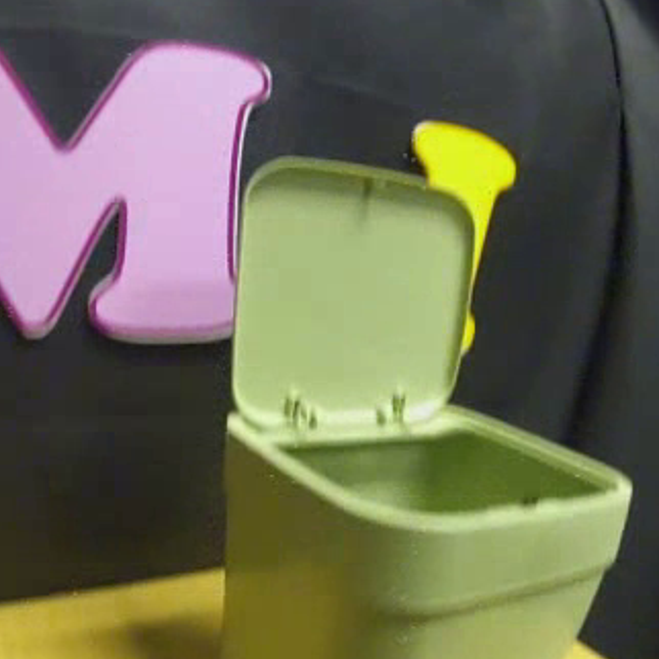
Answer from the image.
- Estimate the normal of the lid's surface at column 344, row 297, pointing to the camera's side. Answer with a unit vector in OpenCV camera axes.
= (0.50, 0.22, -0.84)
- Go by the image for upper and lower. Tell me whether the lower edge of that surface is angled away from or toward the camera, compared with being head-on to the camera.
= Away
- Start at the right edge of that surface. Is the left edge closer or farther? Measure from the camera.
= Closer
